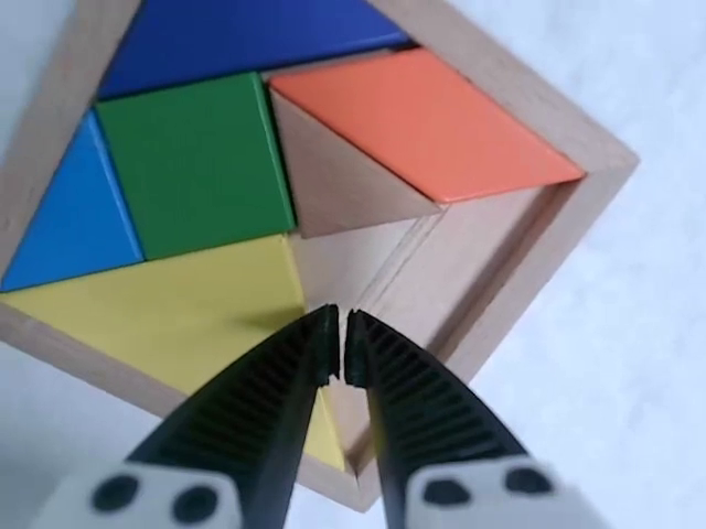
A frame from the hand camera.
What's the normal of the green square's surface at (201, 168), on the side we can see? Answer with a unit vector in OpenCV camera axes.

x=0.05, y=0.28, z=-0.96

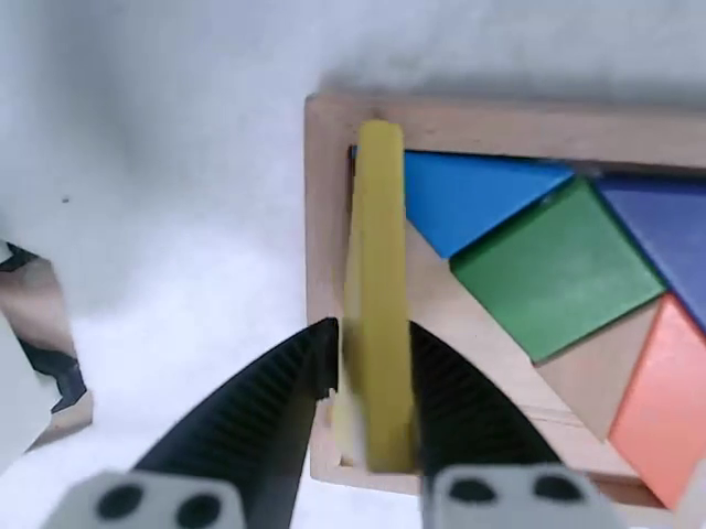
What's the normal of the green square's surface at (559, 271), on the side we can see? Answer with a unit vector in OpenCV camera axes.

x=-0.16, y=0.46, z=-0.88

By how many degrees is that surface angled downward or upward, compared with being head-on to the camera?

29° down

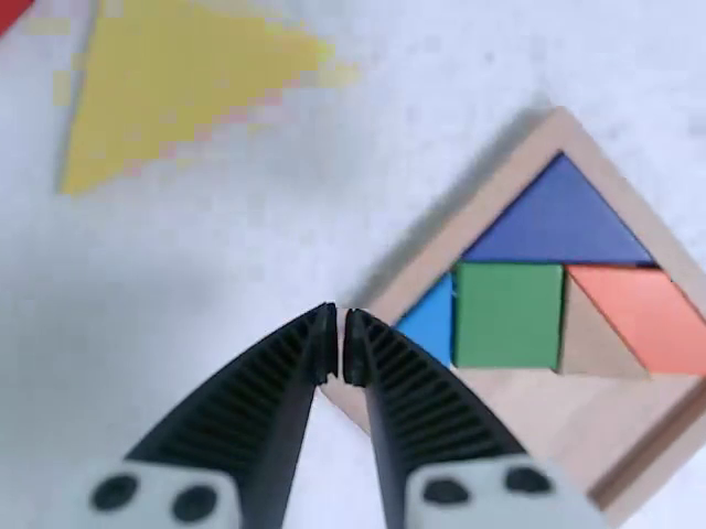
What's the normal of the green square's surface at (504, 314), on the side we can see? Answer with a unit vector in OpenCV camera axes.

x=0.13, y=0.12, z=-0.98

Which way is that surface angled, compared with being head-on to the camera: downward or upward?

Down

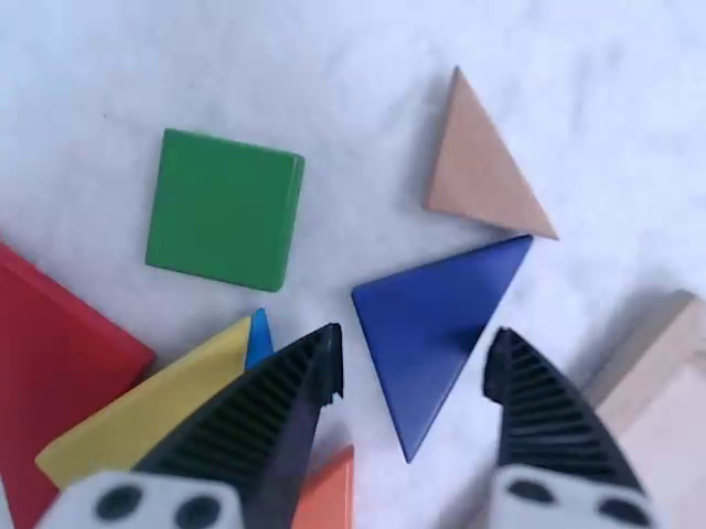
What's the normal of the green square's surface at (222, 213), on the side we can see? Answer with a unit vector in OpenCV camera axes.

x=-0.07, y=0.12, z=-0.99

